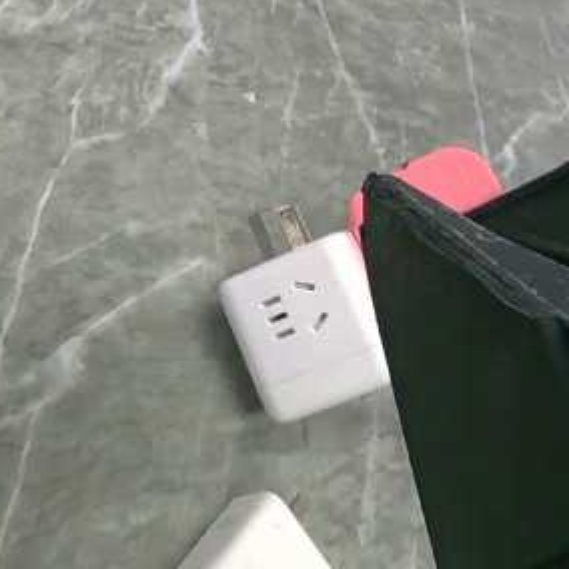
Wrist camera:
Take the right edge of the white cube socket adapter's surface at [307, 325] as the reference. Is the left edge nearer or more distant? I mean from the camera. More distant.
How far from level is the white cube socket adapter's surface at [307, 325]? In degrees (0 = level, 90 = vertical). 59°.
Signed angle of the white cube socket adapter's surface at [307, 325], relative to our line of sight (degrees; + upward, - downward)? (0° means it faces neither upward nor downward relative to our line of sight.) -7
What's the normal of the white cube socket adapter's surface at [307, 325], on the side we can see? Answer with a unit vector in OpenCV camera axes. (-0.23, 0.07, -0.97)
